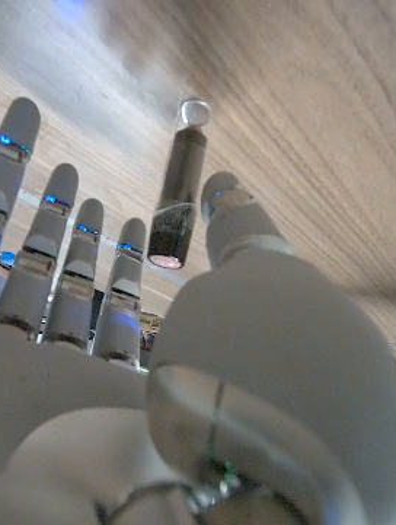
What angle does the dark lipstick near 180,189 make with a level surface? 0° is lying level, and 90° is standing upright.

87 deg

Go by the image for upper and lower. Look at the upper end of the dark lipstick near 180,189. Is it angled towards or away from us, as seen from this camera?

away

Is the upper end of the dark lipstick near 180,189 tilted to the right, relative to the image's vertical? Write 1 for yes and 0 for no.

1

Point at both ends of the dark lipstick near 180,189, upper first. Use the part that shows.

197,99 and 164,268

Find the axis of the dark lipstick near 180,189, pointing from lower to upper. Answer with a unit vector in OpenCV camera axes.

[0.16, -0.92, 0.37]

